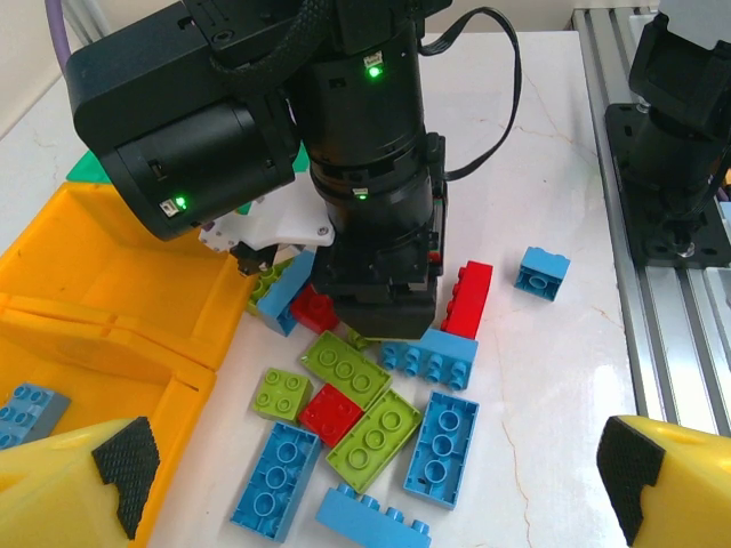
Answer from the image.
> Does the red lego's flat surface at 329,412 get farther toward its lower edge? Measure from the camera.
Nope
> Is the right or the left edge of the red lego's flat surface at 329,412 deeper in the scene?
Left
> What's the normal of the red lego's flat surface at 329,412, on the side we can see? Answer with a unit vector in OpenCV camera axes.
[-0.12, -0.56, -0.82]
